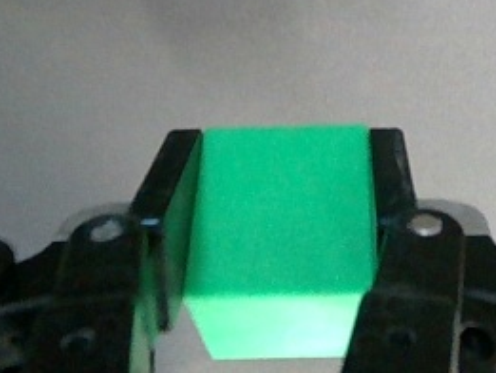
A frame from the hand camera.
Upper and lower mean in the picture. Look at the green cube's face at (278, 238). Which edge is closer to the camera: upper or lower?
The lower edge

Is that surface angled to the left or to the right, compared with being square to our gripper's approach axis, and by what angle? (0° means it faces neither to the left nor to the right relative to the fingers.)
To the right by 2 degrees

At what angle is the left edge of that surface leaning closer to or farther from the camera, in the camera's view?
Farther from the camera by 3 degrees

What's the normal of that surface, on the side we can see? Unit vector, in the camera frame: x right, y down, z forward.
x=-0.08, y=-0.30, z=-0.95

